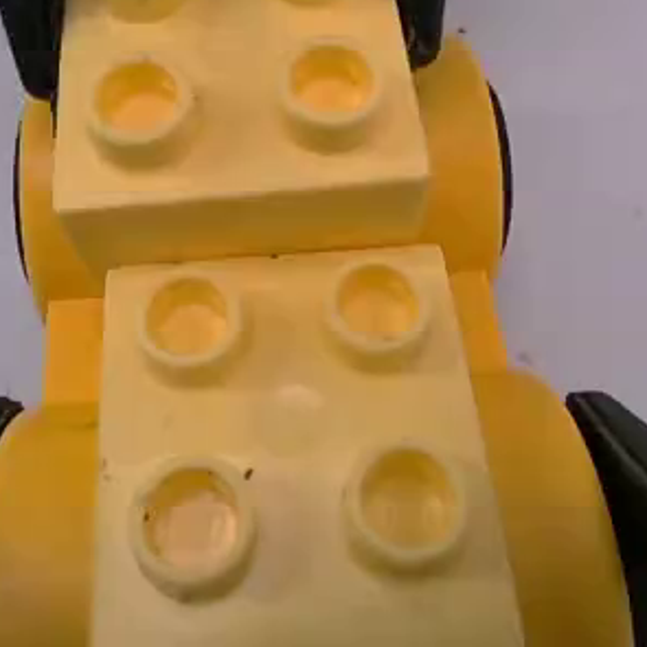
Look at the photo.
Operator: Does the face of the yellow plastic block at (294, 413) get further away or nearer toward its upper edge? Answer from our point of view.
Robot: further away
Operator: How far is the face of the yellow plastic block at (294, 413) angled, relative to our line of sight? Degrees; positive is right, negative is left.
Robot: 2
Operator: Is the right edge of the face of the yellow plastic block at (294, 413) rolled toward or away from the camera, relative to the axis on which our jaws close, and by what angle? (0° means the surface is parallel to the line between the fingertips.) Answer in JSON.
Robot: {"direction": "away", "degrees": 3}
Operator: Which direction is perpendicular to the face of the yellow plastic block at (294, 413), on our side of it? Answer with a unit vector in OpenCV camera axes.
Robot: (0.07, -0.42, -0.91)
